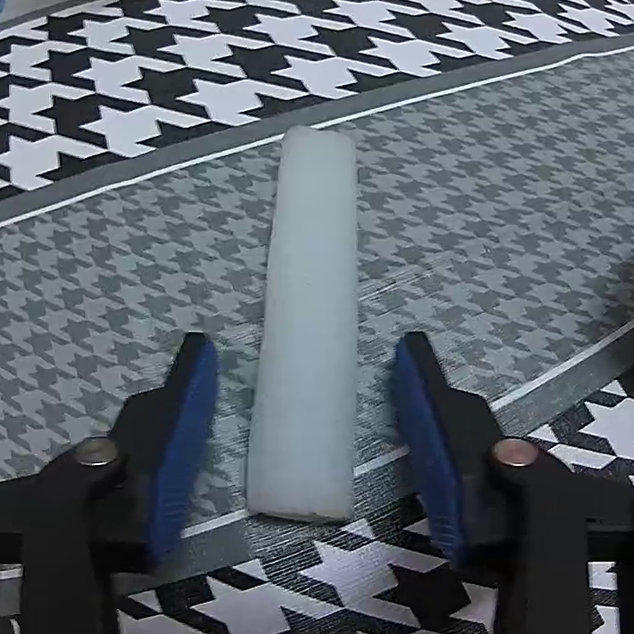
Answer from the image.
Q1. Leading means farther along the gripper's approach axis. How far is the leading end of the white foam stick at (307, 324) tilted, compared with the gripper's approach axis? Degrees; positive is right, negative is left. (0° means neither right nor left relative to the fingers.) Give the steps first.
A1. Ends: upper (314, 128); lower (299, 519)
Axis, lower to upper (right, down, forward): (0.02, -0.89, 0.46)
Fingers: (-0.03, -0.45, 0.89)
Result: 3

